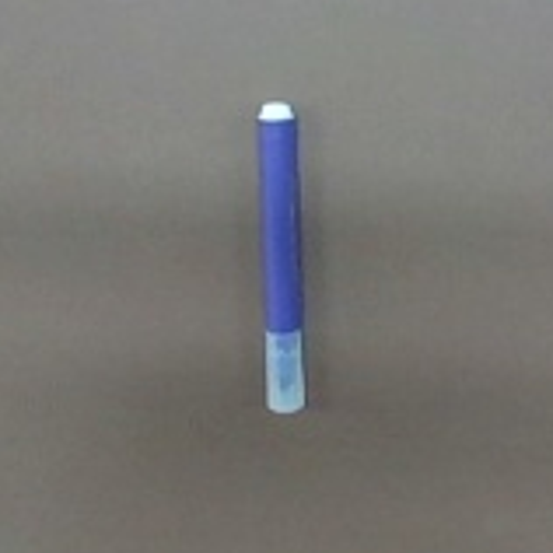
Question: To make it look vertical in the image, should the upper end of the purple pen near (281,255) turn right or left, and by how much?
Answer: Turn it right by 3 degrees

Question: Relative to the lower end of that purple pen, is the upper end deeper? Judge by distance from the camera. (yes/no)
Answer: No

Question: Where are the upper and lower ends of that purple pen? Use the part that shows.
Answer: (274,103) and (288,411)

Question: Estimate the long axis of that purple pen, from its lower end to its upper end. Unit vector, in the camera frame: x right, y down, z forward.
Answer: (-0.05, -0.96, -0.27)

